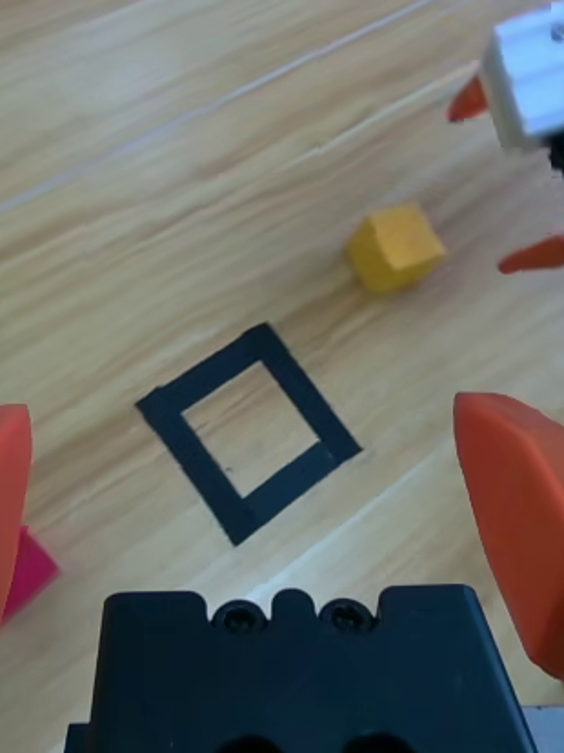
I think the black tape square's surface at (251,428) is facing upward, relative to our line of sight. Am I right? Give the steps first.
Normal (right, down, forward): x=0.26, y=-0.33, z=-0.91
Result: yes

